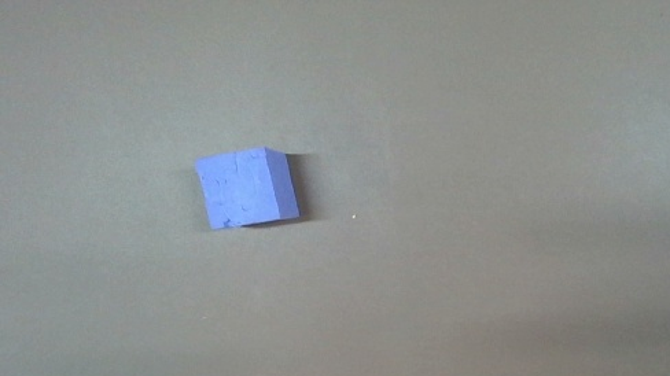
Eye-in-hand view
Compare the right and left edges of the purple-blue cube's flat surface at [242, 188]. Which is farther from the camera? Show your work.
Normal (right, down, forward): (-0.21, -0.01, -0.98)
Result: left

